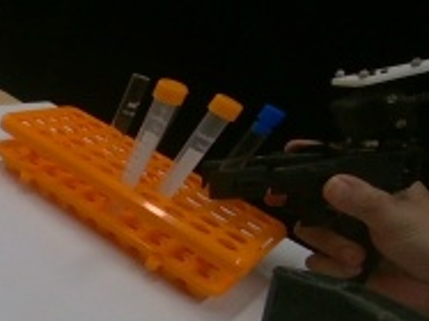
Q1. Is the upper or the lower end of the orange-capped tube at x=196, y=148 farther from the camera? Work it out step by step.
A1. Ends: lower x=164, y=193; upper x=230, y=98
Axis, upper to lower (right, down, forward): [-0.53, 0.81, 0.24]
Result: lower

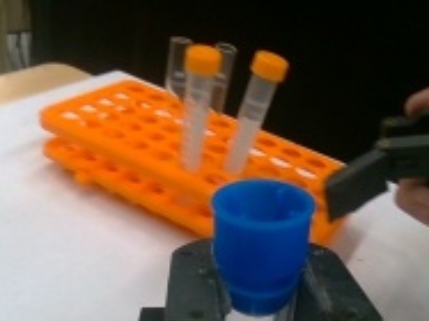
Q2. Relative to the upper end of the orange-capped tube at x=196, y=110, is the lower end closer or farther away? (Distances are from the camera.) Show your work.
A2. Ends: lower x=189, y=170; upper x=203, y=45
Axis, upper to lower (right, down, forward): [-0.13, 0.84, 0.53]
Result: farther away

